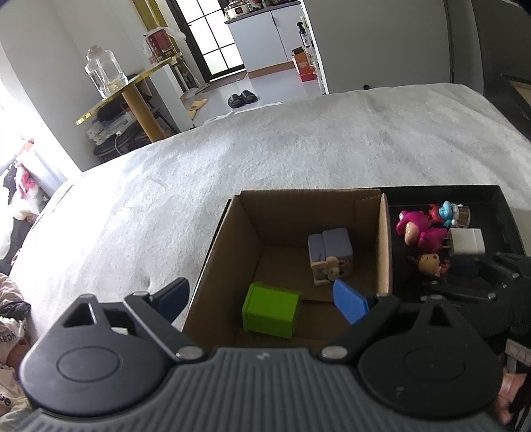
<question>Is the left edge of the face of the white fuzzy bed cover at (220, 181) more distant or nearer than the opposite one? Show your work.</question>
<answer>Normal (right, down, forward): [-0.30, -0.66, -0.69]
Result: More distant.</answer>
